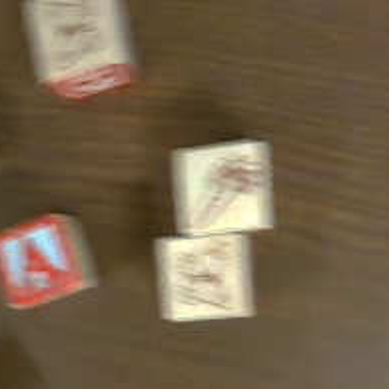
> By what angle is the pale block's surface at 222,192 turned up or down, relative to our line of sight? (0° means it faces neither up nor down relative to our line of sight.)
5 deg up.
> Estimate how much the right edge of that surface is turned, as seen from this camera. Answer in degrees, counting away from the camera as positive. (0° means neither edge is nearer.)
-2
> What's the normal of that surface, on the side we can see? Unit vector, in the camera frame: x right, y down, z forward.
[-0.08, -0.08, -0.99]
